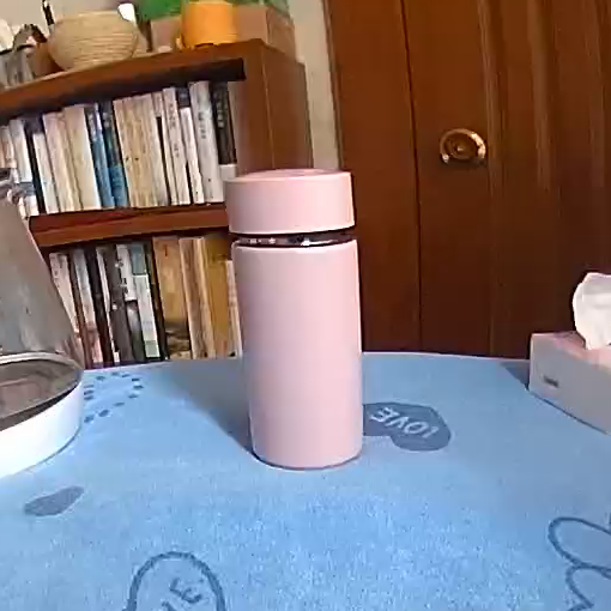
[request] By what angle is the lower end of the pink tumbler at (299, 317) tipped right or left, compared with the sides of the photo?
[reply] right by 3°
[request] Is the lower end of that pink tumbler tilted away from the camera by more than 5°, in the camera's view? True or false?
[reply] true
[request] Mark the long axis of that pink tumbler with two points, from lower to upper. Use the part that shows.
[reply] (306, 468) and (289, 169)
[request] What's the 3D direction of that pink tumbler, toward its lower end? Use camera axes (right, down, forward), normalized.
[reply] [0.03, 0.97, 0.25]
